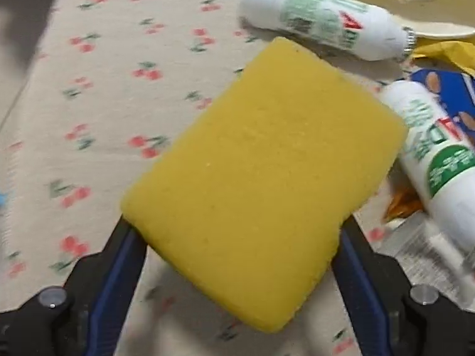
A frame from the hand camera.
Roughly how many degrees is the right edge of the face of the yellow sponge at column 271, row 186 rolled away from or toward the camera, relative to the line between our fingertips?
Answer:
Away by 7 deg
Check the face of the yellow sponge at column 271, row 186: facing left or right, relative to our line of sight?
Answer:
Right
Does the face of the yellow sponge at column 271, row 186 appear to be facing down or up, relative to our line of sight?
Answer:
Up
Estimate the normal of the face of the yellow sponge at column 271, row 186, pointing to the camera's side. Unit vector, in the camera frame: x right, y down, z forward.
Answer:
(0.14, -0.37, -0.92)
